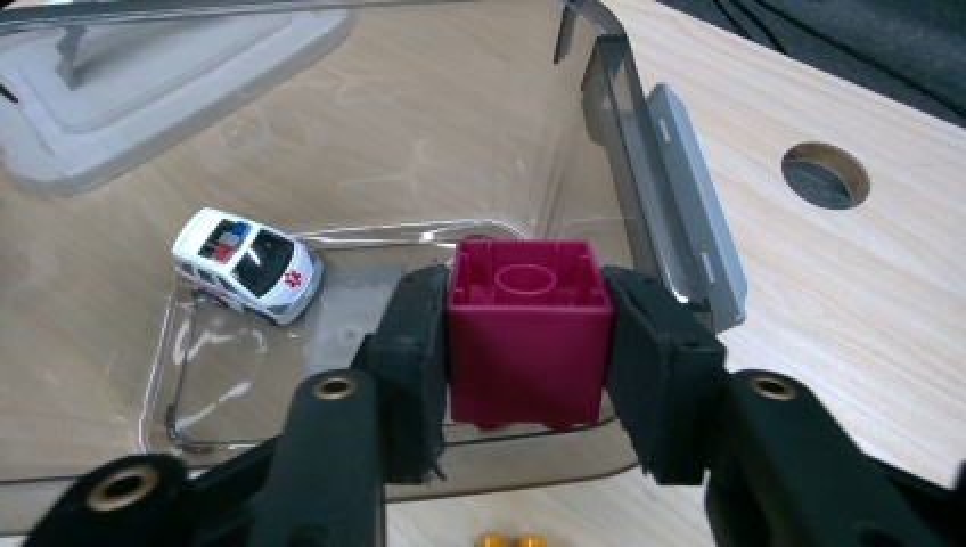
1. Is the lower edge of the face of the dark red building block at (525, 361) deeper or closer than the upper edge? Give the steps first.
Normal (right, down, forward): x=-0.06, y=0.39, z=-0.92
Result: Deeper.
